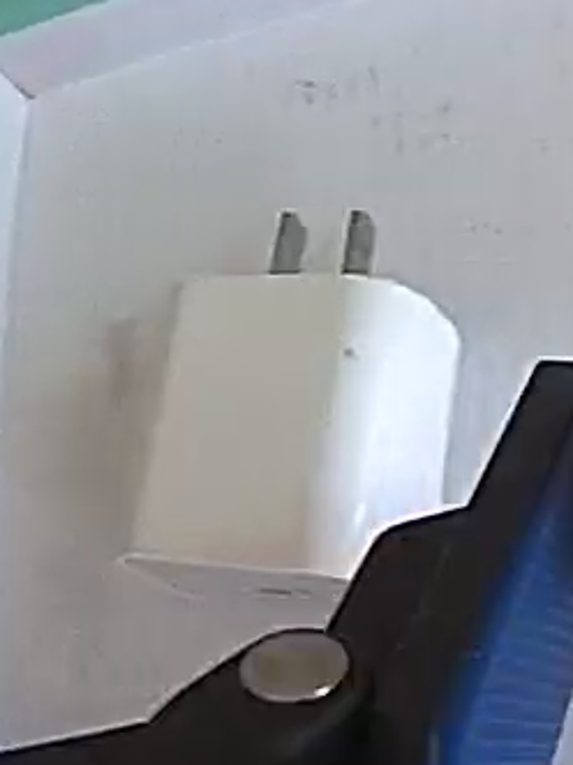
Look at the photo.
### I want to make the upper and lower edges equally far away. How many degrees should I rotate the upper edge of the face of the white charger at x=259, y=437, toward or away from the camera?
Turn it toward the camera by 20 deg

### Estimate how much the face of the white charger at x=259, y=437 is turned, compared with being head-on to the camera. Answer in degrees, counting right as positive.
-30

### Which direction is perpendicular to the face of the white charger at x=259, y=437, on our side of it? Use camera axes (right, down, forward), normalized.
(-0.46, -0.34, -0.82)

